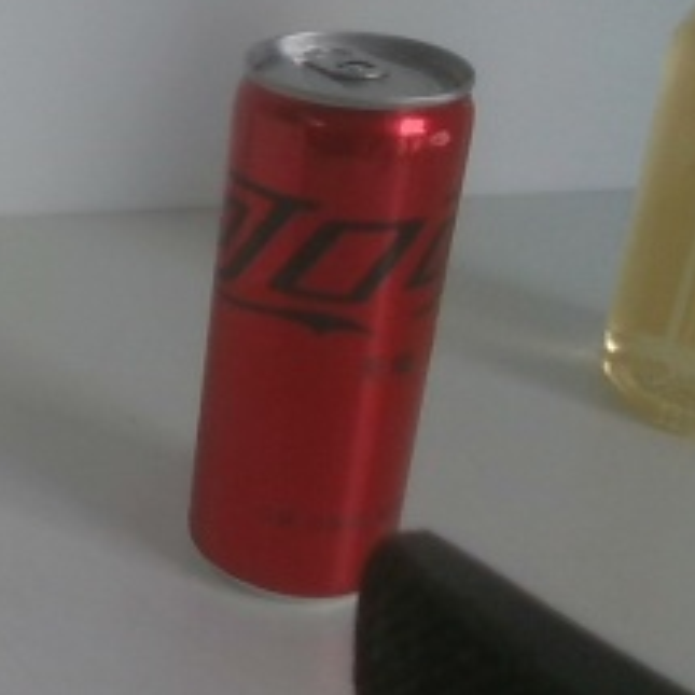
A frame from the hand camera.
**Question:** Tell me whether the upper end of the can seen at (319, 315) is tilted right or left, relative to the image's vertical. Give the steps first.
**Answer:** Ends: upper (365, 34); lower (275, 593)
Result: Right.

